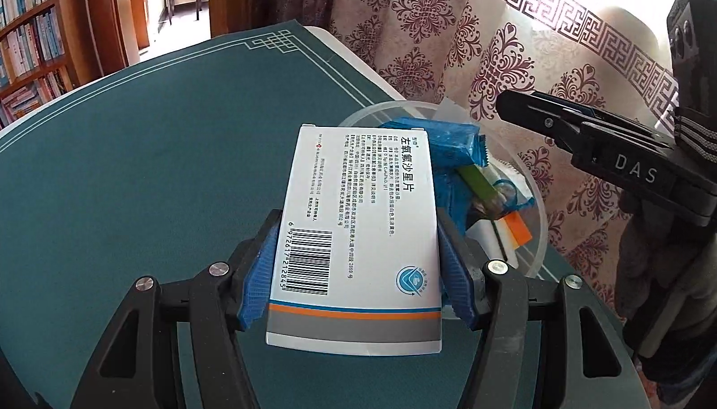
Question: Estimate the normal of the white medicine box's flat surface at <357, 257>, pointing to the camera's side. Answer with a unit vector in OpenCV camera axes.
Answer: [0.02, -0.39, -0.92]

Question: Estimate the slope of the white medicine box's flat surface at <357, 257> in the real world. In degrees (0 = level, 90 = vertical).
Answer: 13°

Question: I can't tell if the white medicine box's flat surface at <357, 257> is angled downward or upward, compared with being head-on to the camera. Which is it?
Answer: up

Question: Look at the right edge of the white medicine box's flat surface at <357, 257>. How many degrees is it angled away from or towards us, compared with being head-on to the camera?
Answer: 1° away

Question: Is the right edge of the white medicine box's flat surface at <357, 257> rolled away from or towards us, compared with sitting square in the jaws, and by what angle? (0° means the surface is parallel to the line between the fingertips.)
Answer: 1° away

